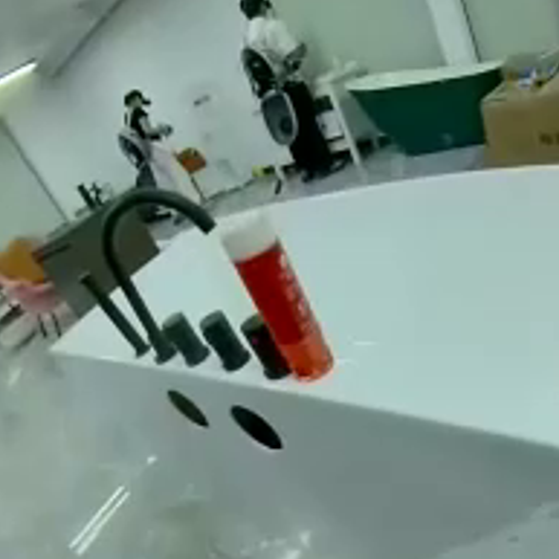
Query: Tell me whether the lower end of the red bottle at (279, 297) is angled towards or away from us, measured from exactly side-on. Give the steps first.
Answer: Ends: lower (318, 377); upper (239, 215)
Axis, upper to lower (right, down, forward): x=0.40, y=0.82, z=0.40
Result: away
